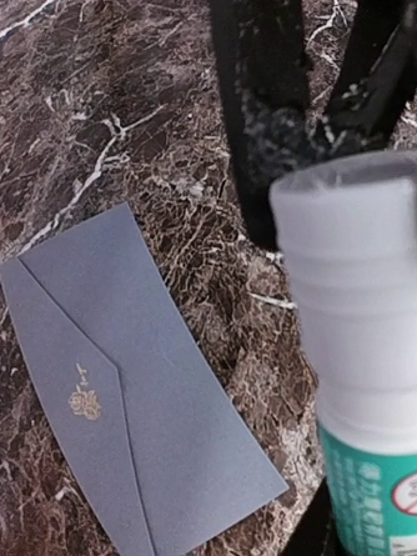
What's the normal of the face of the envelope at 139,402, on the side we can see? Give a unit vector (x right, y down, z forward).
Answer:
x=-0.07, y=-0.41, z=-0.91
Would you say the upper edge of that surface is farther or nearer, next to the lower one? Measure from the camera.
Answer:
farther
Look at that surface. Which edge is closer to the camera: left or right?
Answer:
right
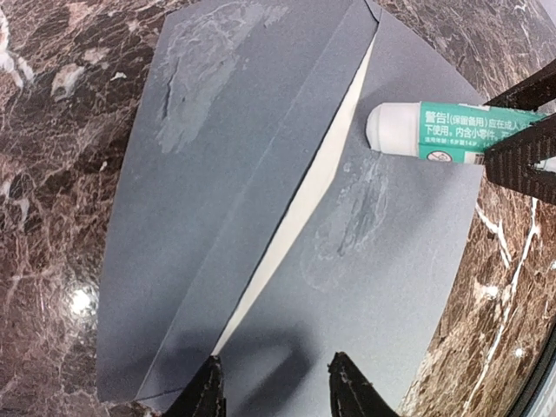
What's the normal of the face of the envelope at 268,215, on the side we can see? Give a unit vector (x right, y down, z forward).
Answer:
x=0.29, y=-0.10, z=-0.95
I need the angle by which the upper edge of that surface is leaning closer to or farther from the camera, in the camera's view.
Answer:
farther by 4°
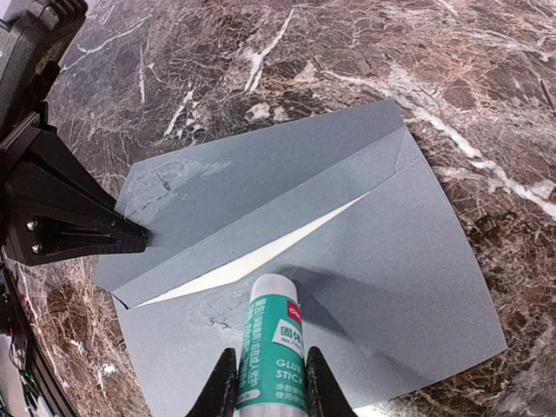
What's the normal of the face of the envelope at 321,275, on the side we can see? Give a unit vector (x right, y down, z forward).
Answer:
x=-0.42, y=-0.16, z=-0.89
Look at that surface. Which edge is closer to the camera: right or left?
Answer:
right
